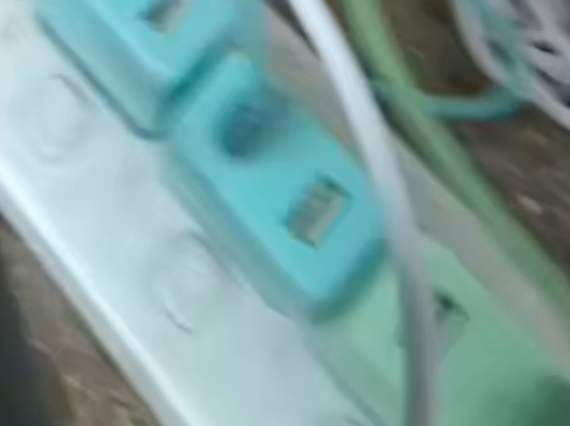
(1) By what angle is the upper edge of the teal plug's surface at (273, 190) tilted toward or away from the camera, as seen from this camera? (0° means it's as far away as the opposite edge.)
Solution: away from the camera by 3 degrees
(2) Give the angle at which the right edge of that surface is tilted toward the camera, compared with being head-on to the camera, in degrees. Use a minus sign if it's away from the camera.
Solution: -4
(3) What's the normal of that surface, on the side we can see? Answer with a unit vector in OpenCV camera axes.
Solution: x=0.07, y=-0.05, z=-1.00
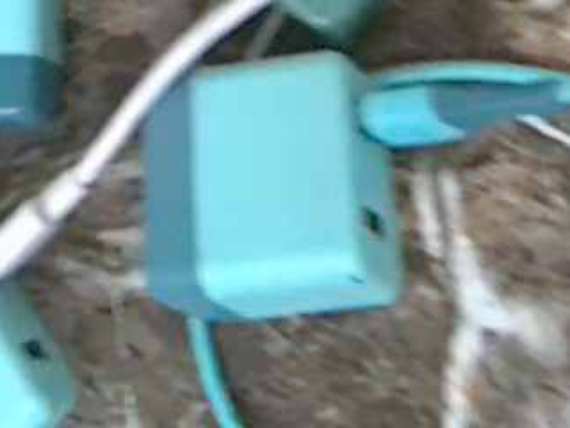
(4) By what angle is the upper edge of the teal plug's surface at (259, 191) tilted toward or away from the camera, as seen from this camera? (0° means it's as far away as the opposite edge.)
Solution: away from the camera by 13 degrees
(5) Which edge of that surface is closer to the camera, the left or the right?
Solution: the right edge
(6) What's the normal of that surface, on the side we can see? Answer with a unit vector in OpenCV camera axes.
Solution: x=-0.37, y=-0.19, z=-0.91
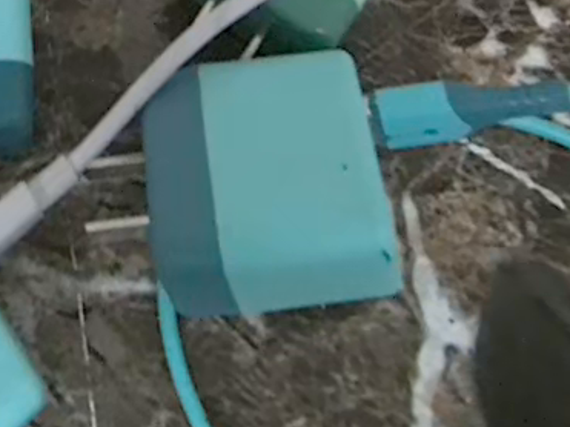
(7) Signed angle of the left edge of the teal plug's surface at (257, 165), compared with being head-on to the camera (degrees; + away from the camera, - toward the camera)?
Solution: 6
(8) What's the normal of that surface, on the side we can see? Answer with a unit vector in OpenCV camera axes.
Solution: x=-0.08, y=-0.37, z=-0.93
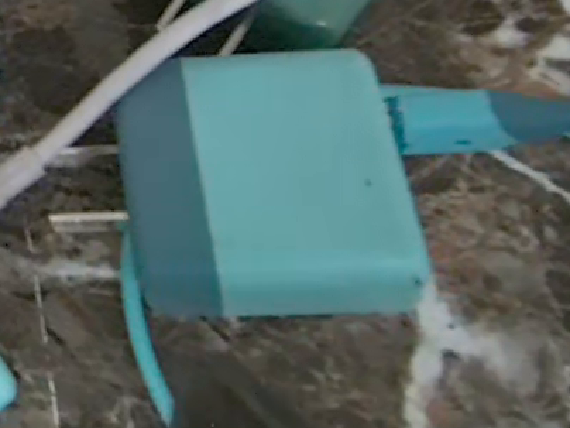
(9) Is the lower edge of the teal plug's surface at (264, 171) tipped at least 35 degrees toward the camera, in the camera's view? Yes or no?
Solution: no
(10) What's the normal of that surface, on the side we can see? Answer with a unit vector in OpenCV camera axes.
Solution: x=0.04, y=-0.28, z=-0.96
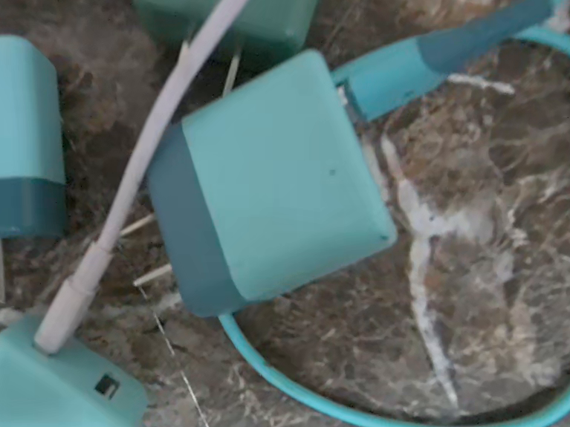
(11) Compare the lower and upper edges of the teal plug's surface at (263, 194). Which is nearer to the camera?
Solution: the lower edge
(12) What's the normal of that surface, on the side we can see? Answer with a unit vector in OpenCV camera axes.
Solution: x=-0.19, y=-0.10, z=-0.98
